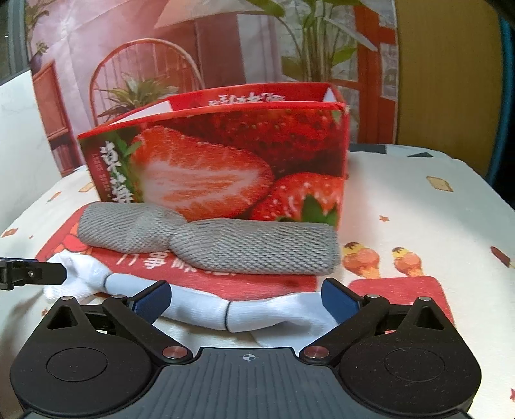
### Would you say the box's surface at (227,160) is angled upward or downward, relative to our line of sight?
down

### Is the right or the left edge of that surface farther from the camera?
left

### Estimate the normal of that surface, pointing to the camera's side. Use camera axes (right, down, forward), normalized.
[-0.25, 0.55, -0.79]

